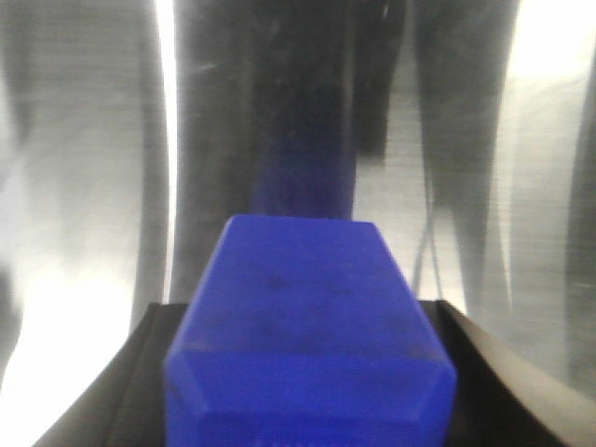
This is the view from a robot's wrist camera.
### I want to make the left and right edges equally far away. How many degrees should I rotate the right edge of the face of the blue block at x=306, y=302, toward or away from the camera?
Turn it 8° toward the camera

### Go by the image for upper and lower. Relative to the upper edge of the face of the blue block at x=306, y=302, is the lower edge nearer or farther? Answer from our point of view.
Nearer

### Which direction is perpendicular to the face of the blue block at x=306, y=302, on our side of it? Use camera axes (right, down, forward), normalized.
[0.06, -0.92, -0.39]

